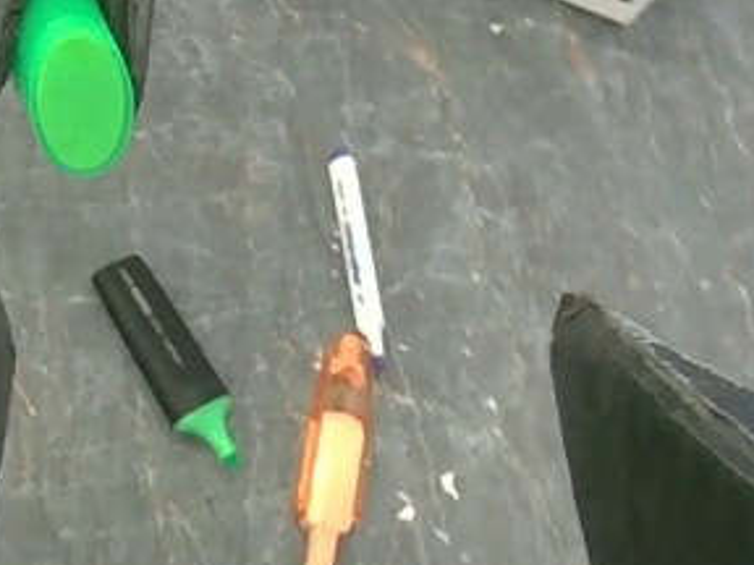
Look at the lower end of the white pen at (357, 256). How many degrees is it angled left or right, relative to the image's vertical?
right by 11 deg

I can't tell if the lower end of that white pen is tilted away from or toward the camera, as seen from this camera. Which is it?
toward the camera

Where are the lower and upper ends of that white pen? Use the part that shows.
(379, 370) and (336, 143)

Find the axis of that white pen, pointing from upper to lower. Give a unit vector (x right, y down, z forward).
[0.17, 0.91, -0.38]

